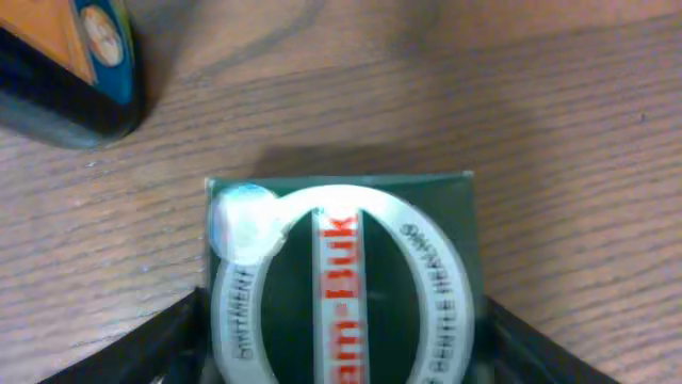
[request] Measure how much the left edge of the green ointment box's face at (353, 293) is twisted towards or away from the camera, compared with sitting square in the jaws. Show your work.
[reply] Normal (right, down, forward): x=0.04, y=-0.14, z=-0.99
Line between the fingertips: x=1.00, y=0.01, z=0.00
Result: towards by 2 deg
